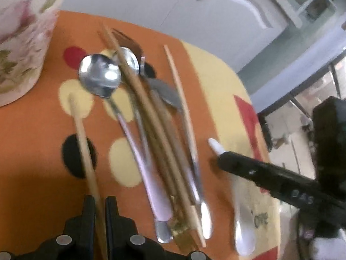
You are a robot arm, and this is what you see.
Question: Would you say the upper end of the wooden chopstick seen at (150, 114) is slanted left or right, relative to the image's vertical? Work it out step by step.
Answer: Ends: upper (101, 24); lower (189, 209)
Result: left

